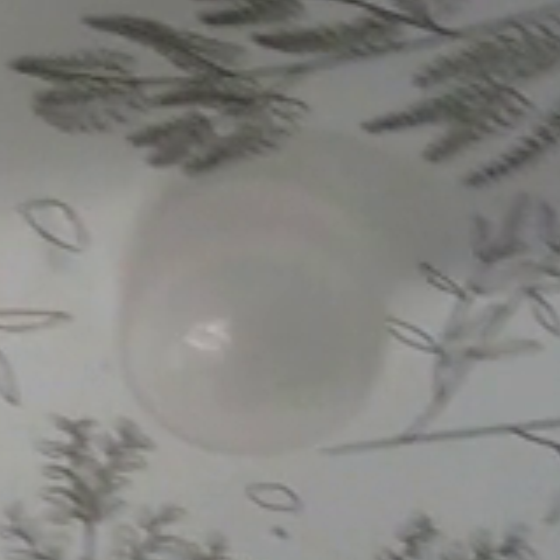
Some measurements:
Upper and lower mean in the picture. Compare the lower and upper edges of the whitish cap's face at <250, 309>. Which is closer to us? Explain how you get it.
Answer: Normal (right, down, forward): [0.03, 0.43, -0.90]
Result: Upper
